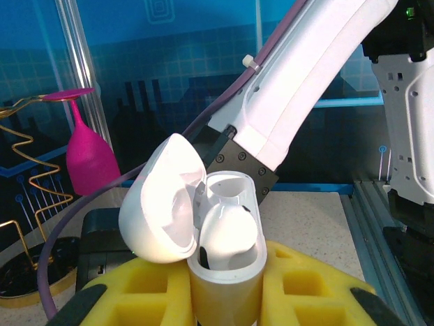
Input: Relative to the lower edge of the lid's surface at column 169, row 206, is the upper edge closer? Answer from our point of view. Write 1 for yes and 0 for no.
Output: 0
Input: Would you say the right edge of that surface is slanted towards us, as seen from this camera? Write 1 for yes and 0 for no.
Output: 0
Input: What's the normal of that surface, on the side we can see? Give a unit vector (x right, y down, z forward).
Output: [0.82, -0.51, -0.27]
